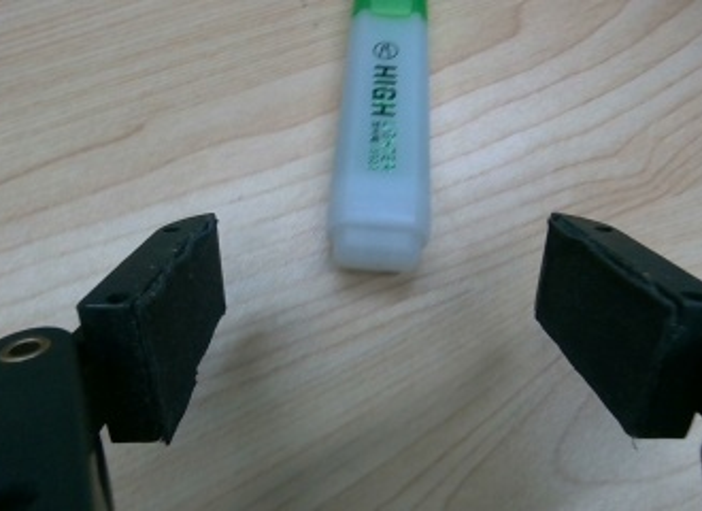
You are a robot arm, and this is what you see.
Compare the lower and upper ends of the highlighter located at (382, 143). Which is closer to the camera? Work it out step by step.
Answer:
Ends: lower (379, 270); upper (386, 0)
Axis, upper to lower (right, down, forward): (-0.05, 0.91, -0.41)
Result: The lower end.
